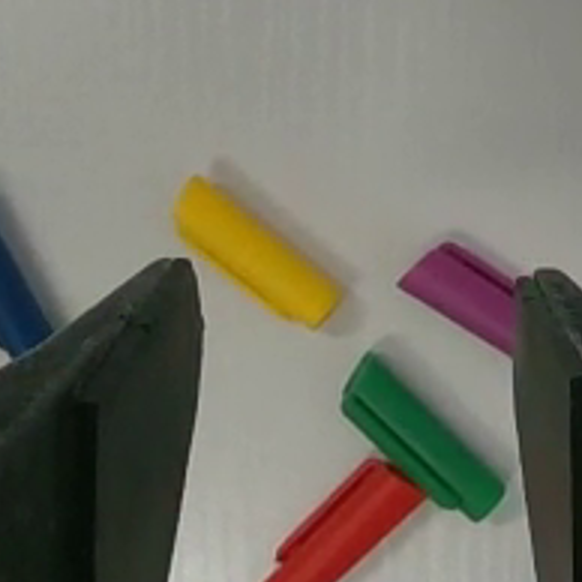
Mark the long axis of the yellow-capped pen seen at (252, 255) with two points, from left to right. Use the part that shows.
(177, 194) and (328, 316)

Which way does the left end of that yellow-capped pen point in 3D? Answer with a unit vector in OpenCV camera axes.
(-0.77, -0.62, 0.10)

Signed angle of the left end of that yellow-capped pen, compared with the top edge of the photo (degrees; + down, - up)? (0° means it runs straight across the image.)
-39

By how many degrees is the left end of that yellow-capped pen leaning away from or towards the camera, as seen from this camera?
8 degrees away.

